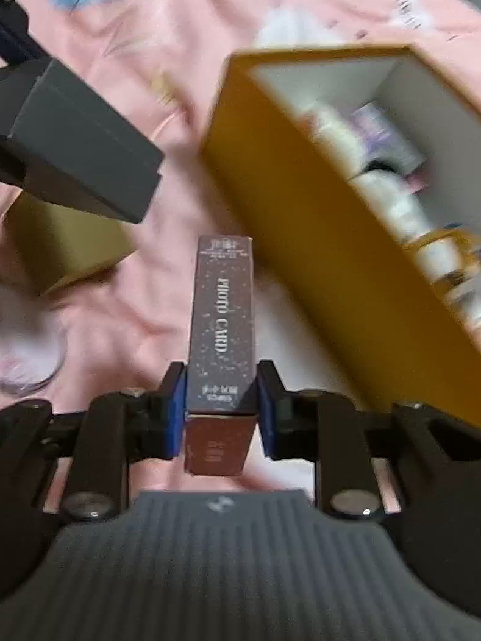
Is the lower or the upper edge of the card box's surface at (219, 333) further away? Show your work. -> Normal (right, down, forward): x=0.07, y=-0.61, z=-0.79
Result: the upper edge
